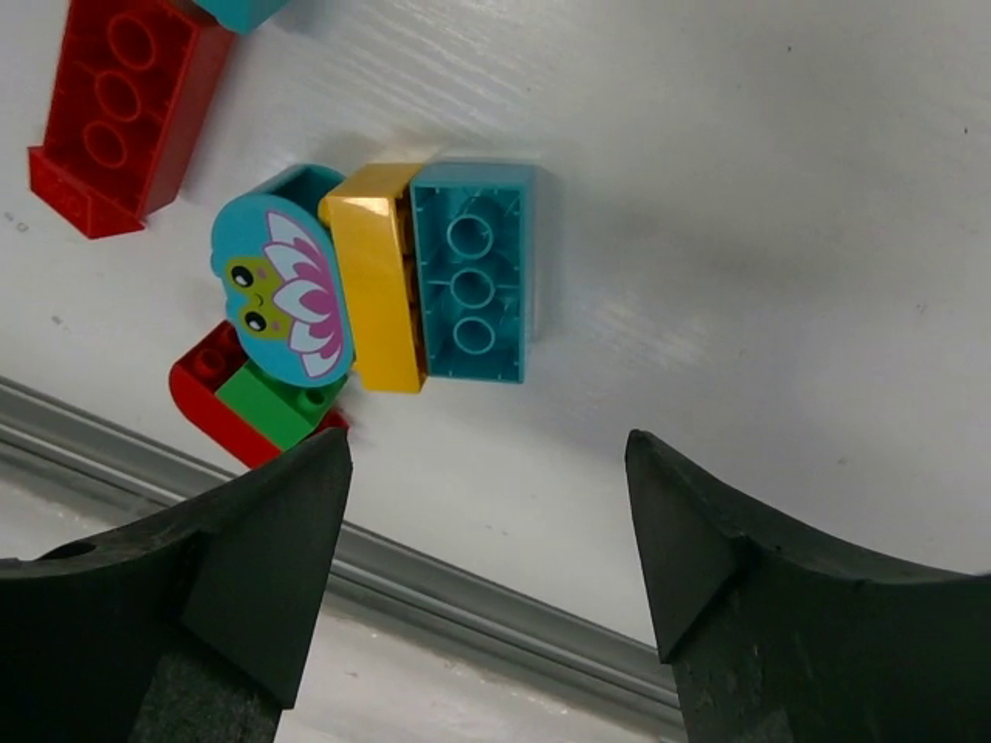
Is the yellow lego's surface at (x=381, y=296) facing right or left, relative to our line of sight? Left.
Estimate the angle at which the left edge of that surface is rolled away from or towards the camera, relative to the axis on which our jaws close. 7° away from the camera.
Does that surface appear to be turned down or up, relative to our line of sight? Down.
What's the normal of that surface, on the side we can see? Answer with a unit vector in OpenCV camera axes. (-0.15, 0.54, -0.83)
